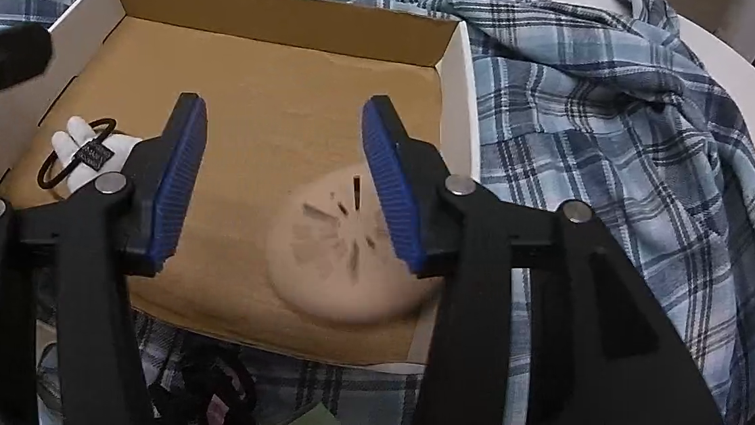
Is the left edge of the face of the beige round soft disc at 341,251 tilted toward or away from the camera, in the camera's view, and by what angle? Toward the camera by 1°
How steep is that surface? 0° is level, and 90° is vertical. 4°
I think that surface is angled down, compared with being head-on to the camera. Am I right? No
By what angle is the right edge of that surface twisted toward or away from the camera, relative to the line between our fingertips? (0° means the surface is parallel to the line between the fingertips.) Toward the camera by 7°
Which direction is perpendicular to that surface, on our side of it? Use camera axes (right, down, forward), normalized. (0.07, -0.37, -0.93)
